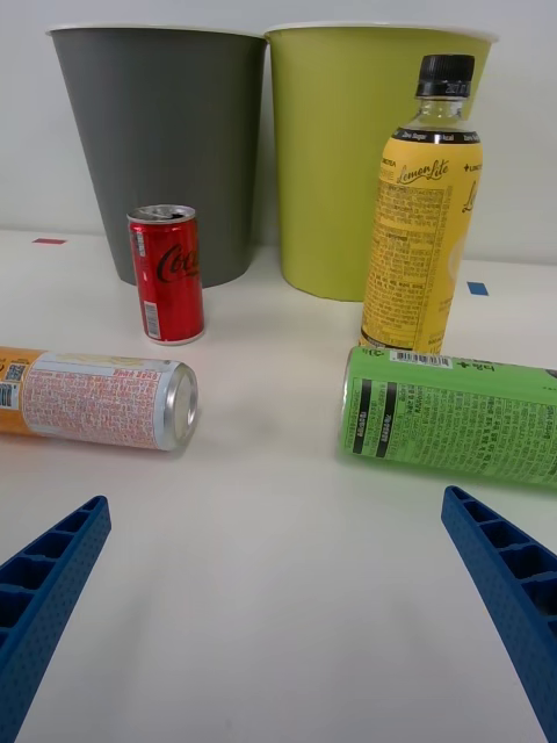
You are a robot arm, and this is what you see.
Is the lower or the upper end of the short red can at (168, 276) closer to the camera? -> The upper end.
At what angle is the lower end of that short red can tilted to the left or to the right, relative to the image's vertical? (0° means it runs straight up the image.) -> To the right by 8°.
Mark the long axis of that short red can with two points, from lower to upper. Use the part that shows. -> (177, 344) and (158, 204)
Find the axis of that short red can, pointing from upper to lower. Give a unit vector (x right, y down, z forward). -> [0.00, 0.84, 0.55]
